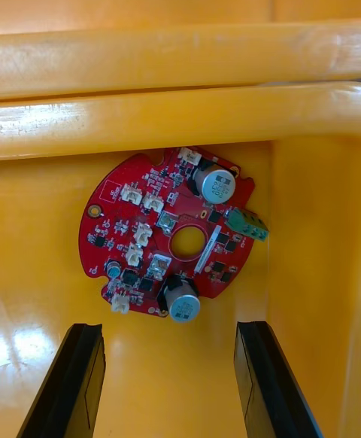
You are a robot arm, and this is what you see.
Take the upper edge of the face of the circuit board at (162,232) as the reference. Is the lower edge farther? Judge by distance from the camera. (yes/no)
Yes
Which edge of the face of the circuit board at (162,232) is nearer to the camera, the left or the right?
Left
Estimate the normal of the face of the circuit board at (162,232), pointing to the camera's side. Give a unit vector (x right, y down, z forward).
[0.27, 0.37, -0.89]
